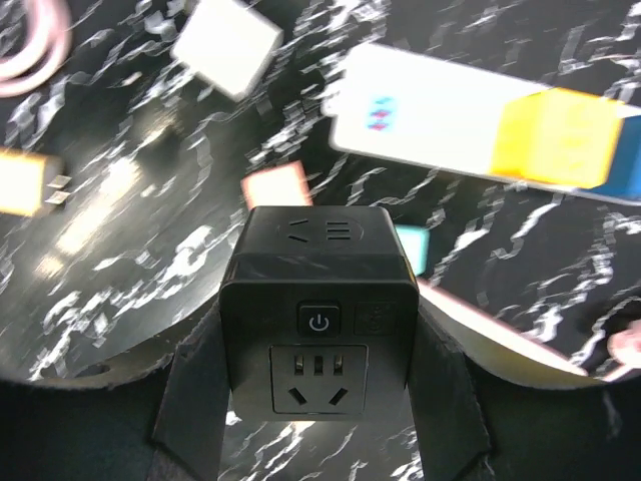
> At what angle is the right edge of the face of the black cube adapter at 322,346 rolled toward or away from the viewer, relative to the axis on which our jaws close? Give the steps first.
Normal (right, down, forward): x=-0.02, y=0.37, z=-0.93
Line between the fingertips: x=1.00, y=-0.01, z=-0.01
Result: 1 degree toward the viewer.
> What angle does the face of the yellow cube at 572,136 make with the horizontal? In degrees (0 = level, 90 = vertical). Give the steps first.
Normal (right, down, forward): x=0.03, y=0.15, z=-0.99
Up: x=0.10, y=0.14, z=-0.98
Result: 4 degrees.
